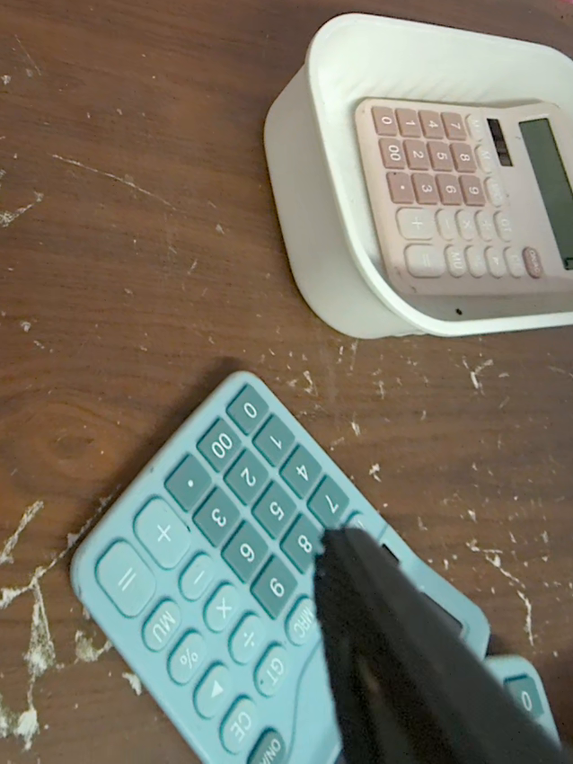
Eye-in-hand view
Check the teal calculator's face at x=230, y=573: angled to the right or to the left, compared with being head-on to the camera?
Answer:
right
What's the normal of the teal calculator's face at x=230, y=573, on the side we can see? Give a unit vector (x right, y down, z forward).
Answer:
(0.48, -0.26, -0.84)
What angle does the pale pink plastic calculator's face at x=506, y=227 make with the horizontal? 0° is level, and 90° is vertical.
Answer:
10 degrees
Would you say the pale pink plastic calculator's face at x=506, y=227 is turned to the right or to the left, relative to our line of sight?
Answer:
right
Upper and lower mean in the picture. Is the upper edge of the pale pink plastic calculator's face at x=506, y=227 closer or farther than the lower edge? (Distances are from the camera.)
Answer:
farther
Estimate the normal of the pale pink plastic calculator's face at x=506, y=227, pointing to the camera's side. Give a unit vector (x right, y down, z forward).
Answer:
(0.43, -0.10, -0.89)
